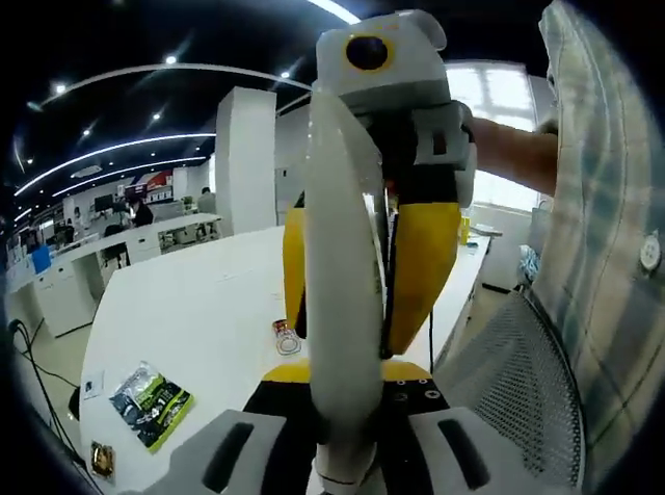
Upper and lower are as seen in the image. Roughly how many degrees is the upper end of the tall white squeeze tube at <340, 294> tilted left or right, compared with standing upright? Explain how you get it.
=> Ends: upper <329, 90>; lower <354, 494>
Axis, lower to upper (right, down, forward): (-0.06, -1.00, 0.04)
Up: (-0.02, -0.96, -0.28)
Result: 3° left
